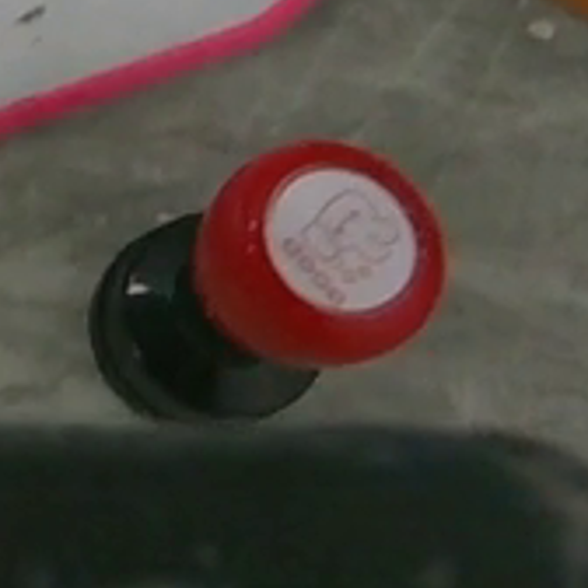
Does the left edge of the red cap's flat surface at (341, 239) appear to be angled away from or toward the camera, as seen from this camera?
toward
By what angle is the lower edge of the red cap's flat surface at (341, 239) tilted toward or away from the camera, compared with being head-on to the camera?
17° toward
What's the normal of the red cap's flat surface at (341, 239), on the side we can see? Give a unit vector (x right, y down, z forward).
[0.36, -0.23, -0.91]
